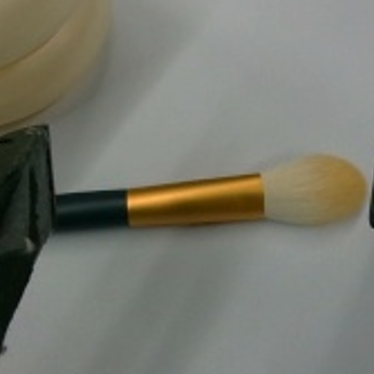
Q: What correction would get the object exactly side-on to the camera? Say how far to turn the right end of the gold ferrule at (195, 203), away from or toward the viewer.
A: 0°.
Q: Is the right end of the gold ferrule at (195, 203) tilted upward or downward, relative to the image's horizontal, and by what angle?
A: 6° upward.
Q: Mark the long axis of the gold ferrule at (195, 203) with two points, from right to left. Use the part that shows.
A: (263, 196) and (127, 210)
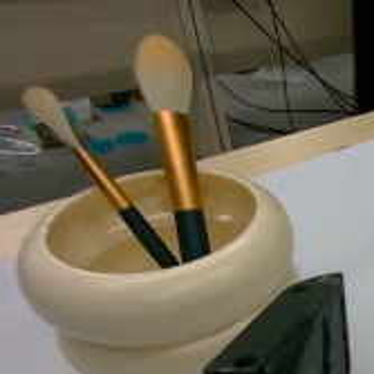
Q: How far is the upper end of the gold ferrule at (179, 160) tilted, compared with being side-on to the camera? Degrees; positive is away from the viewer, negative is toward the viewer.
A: 11
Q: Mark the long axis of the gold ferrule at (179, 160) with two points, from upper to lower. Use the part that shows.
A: (168, 110) and (189, 208)
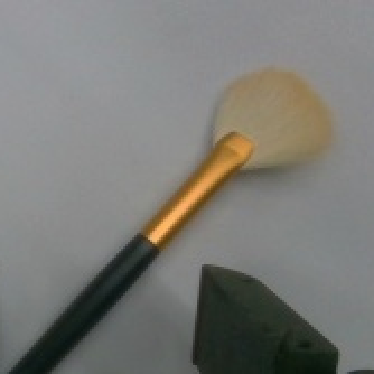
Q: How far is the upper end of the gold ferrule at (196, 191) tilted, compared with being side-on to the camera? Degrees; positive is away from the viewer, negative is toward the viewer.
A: 19
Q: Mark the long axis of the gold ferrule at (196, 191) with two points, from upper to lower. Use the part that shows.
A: (246, 137) and (149, 240)
